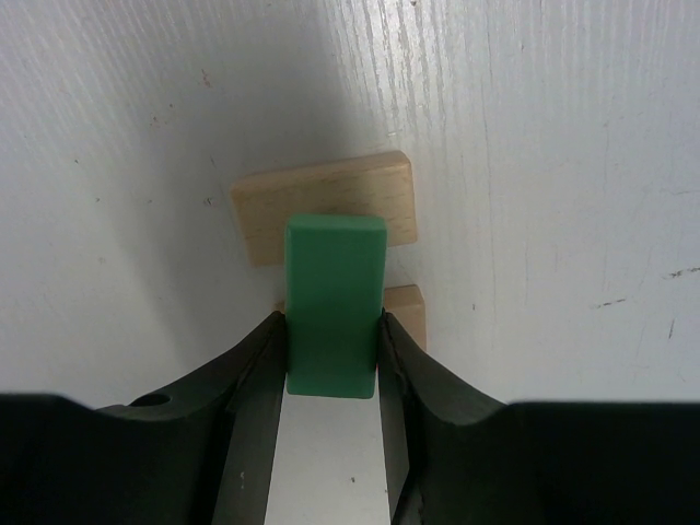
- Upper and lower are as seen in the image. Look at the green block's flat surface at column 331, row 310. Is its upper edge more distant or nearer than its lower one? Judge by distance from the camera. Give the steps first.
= Normal (right, down, forward): x=-0.01, y=0.31, z=-0.95
Result: nearer
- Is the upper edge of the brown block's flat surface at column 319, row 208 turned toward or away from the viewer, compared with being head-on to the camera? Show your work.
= Normal (right, down, forward): x=0.07, y=0.43, z=-0.90
Result: toward
